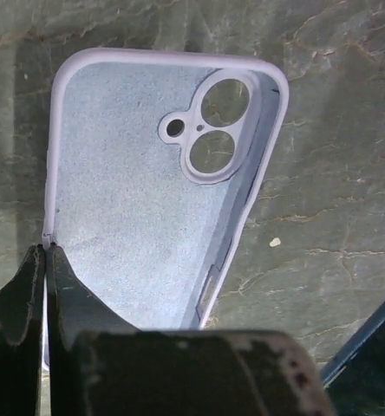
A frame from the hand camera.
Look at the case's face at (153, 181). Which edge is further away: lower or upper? the lower edge
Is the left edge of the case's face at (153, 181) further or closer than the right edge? closer
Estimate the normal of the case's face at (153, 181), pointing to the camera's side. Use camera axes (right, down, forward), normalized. (0.47, 0.47, -0.75)
